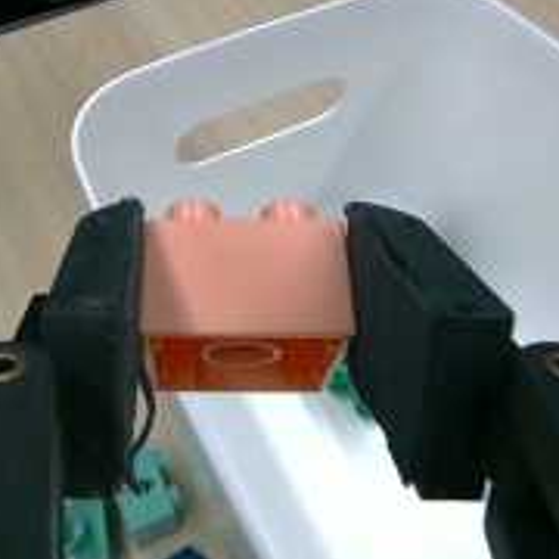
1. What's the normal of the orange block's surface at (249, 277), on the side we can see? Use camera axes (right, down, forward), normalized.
(0.12, -0.37, -0.92)
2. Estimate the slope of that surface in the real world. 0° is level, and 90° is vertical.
11°.
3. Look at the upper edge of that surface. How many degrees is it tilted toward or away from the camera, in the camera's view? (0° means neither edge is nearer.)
22° away from the camera.
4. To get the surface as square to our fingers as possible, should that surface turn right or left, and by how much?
Turn it 1° right.
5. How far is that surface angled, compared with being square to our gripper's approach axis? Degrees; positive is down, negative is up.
-46
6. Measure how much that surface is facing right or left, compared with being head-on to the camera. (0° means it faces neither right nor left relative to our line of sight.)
5° right.
